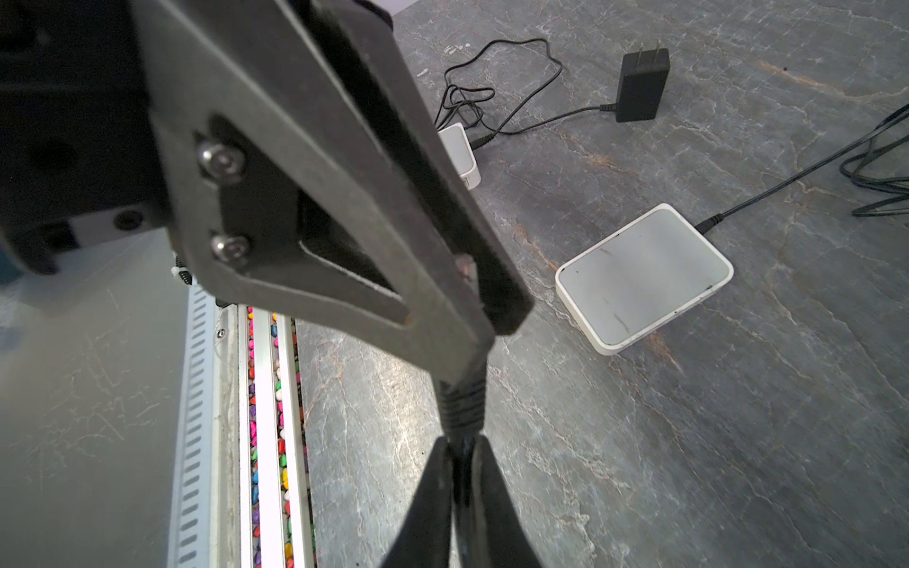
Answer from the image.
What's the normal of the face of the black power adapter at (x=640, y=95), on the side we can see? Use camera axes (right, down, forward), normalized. (-0.17, 0.92, -0.36)
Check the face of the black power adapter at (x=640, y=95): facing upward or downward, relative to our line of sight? Down.
